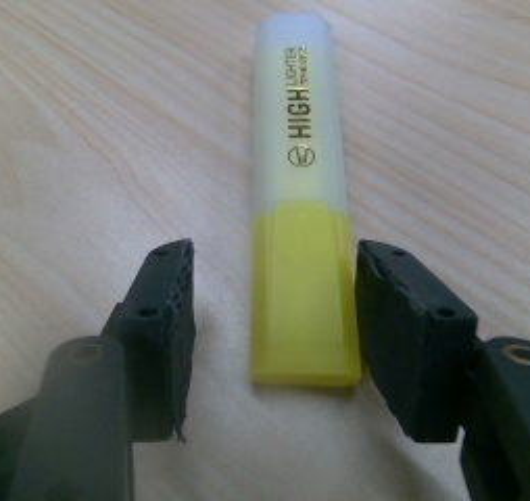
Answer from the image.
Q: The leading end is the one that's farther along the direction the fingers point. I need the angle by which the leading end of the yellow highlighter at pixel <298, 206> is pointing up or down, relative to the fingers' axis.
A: 44 deg up.
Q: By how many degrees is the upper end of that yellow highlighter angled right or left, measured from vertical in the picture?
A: 2 deg left.
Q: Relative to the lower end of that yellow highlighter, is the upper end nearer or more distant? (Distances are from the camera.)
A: More distant.
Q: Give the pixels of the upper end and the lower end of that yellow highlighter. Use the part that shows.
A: <291, 14> and <305, 386>
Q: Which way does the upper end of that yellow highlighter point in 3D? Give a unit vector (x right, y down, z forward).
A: x=0.00, y=-0.88, z=0.47
